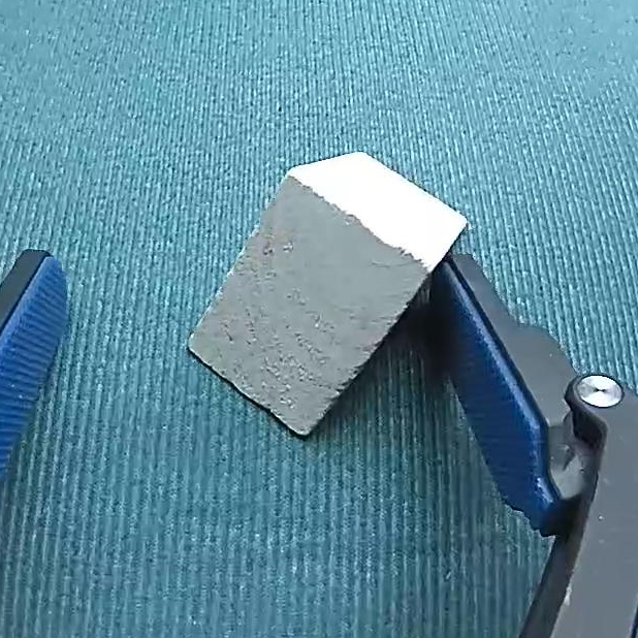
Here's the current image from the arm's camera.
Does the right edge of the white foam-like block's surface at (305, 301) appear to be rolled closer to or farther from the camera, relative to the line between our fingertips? closer
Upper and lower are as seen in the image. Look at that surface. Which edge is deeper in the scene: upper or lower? lower
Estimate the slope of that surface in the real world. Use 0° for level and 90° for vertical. 50°
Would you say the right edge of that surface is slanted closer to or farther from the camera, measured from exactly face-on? closer
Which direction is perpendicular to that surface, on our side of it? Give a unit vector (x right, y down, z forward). (-0.40, 0.36, -0.84)
